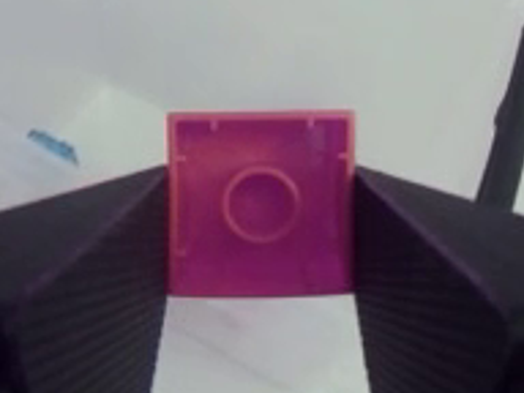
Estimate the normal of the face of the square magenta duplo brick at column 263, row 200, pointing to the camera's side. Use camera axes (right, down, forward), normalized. (-0.02, 0.11, -0.99)
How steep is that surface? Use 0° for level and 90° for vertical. 38°
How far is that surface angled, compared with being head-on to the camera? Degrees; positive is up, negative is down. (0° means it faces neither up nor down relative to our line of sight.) -7
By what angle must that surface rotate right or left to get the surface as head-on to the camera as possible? turn it 1° right
